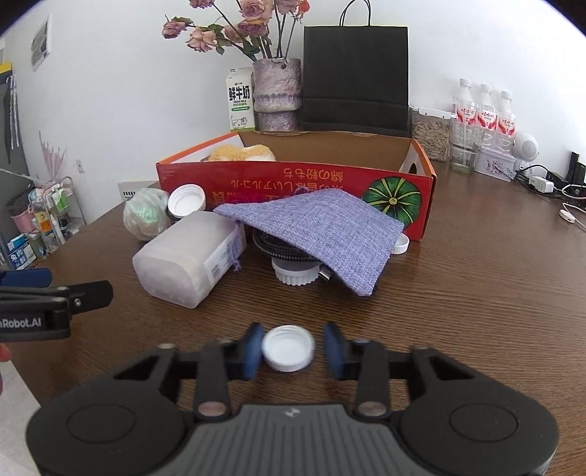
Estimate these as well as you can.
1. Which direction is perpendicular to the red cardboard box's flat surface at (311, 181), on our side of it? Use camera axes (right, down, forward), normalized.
[-0.30, 0.54, -0.78]
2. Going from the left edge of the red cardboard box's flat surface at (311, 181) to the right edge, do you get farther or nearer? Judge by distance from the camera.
Nearer.
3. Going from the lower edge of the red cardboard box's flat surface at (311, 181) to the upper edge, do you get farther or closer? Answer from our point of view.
Closer.
